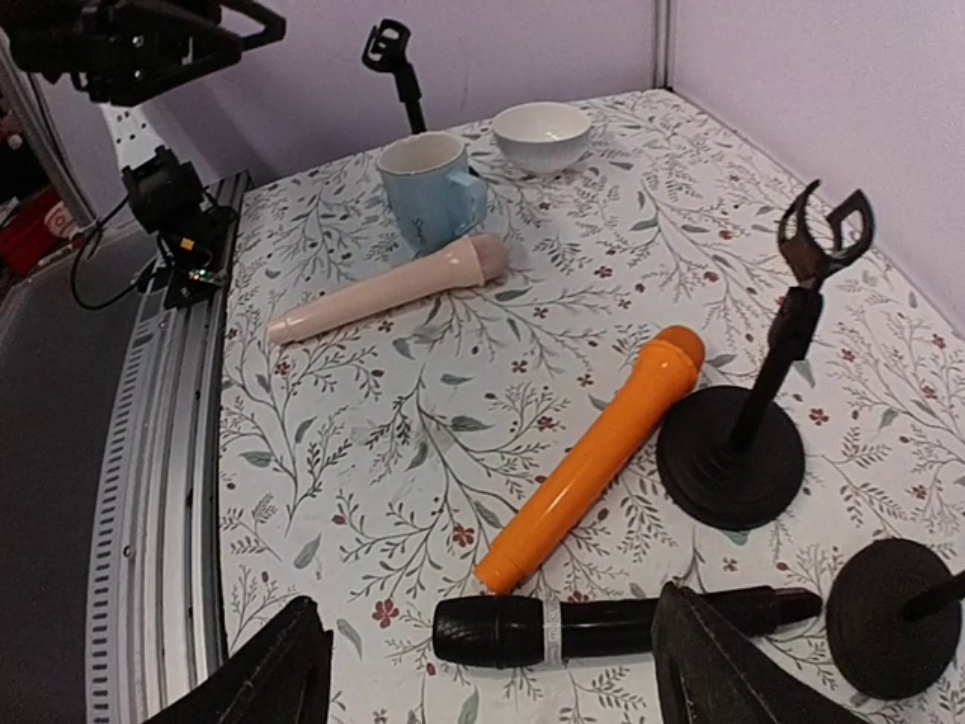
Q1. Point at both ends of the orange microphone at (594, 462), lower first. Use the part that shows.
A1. (488, 587) and (692, 331)

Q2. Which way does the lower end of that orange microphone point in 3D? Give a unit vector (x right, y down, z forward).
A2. x=-0.66, y=0.67, z=-0.35

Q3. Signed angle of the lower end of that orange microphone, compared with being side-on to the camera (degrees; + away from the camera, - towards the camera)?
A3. -22

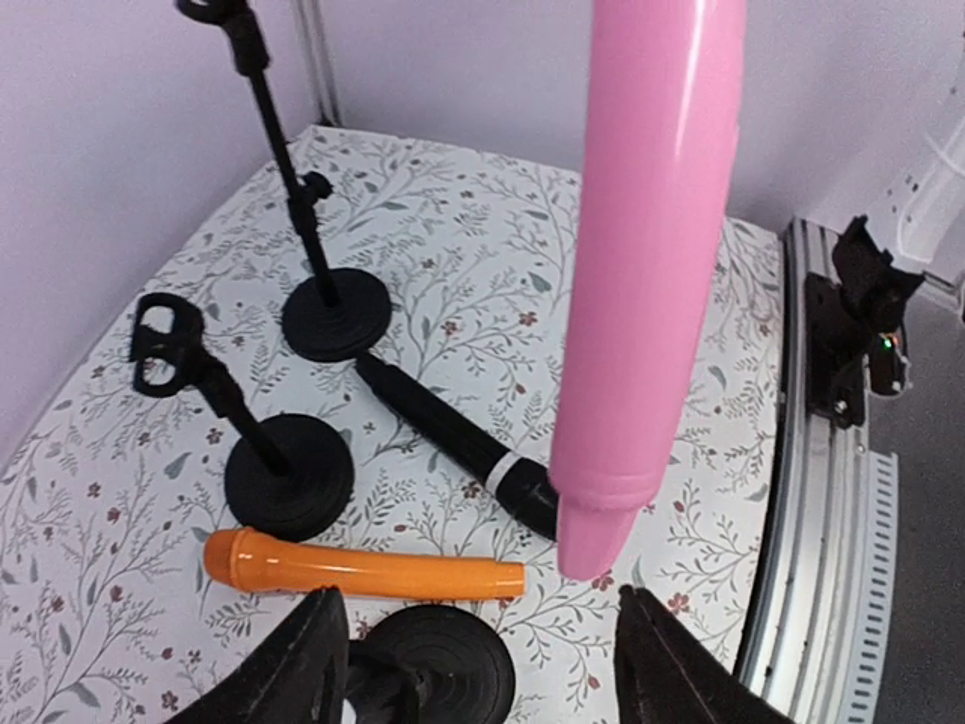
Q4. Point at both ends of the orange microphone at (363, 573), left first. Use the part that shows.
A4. (204, 552) and (524, 580)

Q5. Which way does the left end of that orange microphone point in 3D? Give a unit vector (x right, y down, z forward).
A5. x=-1.00, y=-0.05, z=-0.04

